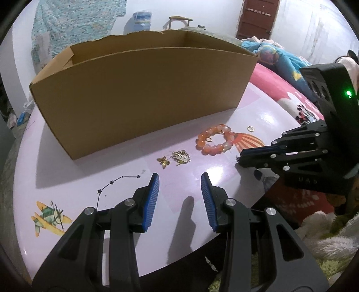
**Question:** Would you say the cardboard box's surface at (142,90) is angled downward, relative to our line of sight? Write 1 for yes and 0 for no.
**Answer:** 1

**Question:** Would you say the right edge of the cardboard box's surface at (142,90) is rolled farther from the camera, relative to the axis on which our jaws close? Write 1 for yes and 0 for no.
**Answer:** 1

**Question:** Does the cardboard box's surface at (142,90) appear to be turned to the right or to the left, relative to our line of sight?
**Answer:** Right.

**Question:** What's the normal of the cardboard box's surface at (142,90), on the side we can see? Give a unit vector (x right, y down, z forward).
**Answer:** [0.48, 0.75, -0.45]

